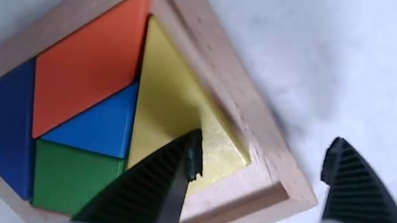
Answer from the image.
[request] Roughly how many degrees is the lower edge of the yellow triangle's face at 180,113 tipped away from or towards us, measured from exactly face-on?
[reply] 30° away
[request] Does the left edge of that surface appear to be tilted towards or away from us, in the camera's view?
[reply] away
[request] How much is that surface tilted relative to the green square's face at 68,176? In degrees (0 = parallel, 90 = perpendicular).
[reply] 2°
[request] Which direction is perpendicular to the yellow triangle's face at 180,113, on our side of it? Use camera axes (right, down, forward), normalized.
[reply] [-0.08, 0.48, -0.87]
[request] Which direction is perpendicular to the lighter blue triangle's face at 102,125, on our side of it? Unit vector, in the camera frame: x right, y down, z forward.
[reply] [-0.09, 0.43, -0.90]
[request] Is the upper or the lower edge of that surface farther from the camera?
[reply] lower
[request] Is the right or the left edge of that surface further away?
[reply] left
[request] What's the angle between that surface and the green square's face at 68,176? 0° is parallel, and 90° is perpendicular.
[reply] 3°
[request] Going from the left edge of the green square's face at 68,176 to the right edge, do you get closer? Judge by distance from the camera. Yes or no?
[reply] yes
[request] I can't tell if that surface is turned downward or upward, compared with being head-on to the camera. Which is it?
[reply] down
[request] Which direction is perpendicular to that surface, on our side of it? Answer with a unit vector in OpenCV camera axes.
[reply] [-0.10, 0.47, -0.88]
